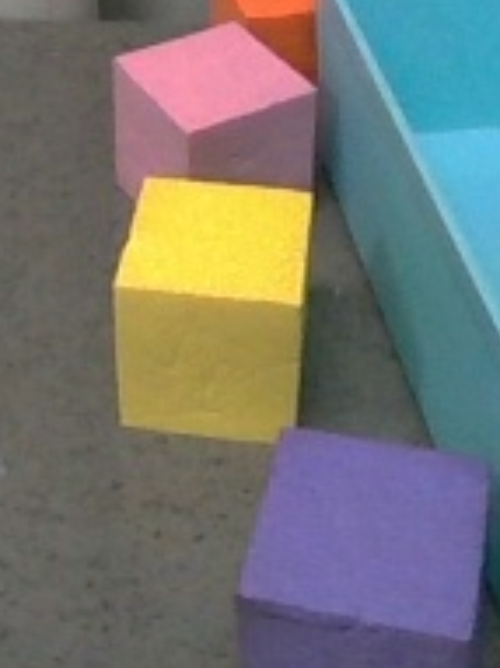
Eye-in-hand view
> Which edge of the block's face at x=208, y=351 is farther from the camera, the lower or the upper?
the lower edge
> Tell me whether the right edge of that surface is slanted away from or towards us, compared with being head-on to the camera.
towards us
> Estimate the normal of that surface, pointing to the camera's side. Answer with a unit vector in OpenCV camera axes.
[-0.12, 0.71, -0.70]
